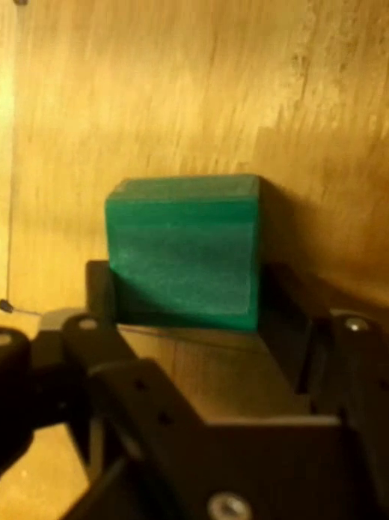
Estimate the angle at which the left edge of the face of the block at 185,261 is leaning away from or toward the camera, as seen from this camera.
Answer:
Away from the camera by 5°
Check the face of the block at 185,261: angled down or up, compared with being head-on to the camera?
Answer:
Down
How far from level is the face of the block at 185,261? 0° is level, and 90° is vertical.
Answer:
4°
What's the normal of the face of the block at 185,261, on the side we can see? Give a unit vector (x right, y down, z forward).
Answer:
(-0.07, 0.22, -0.97)
